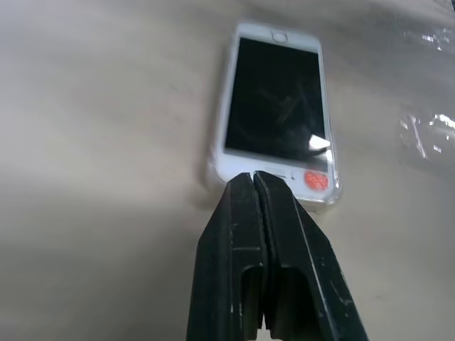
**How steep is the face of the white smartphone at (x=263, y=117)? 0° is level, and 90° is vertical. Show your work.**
Normal (right, down, forward): (0.14, -0.52, -0.84)
Up: (0.16, -0.56, -0.81)
Result: 3 degrees

